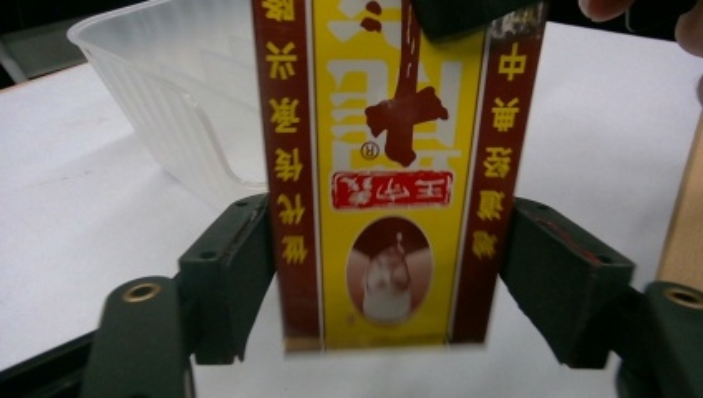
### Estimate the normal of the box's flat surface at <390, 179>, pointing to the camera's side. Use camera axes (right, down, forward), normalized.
(0.04, 0.33, -0.94)

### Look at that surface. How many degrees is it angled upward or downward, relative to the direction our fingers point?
2° down

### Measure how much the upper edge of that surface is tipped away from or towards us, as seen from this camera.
16° towards

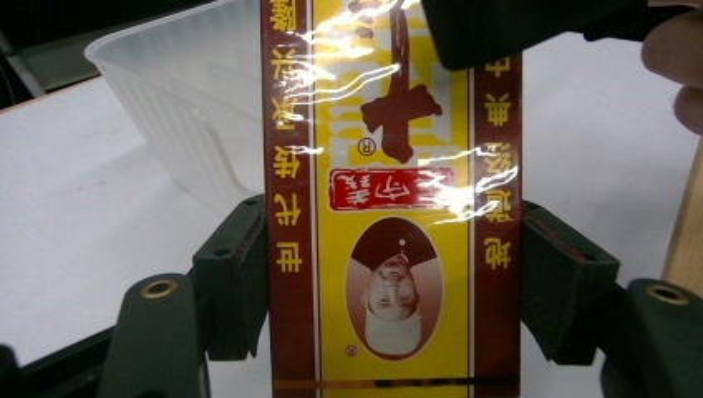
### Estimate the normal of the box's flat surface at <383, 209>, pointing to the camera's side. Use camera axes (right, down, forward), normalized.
(-0.01, 0.03, -1.00)

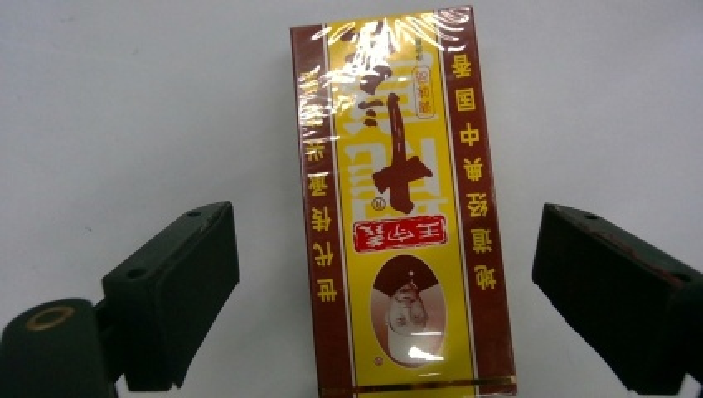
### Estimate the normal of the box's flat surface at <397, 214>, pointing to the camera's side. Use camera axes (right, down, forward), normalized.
(-0.07, -0.08, -0.99)

